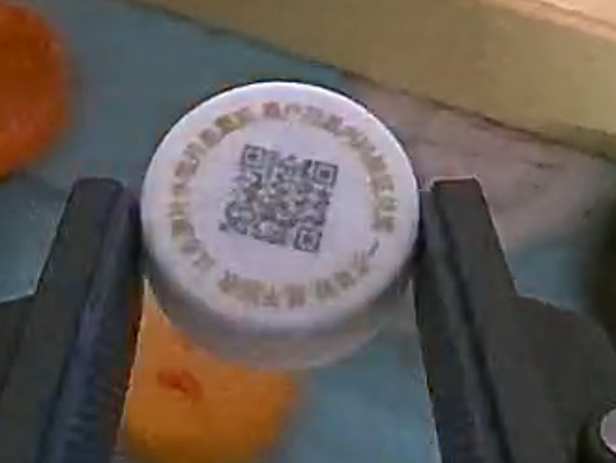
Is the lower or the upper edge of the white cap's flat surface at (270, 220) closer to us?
Lower.
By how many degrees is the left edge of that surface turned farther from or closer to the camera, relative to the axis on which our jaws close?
0 degrees.
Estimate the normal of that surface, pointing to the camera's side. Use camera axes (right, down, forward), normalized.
x=0.02, y=-0.40, z=-0.92
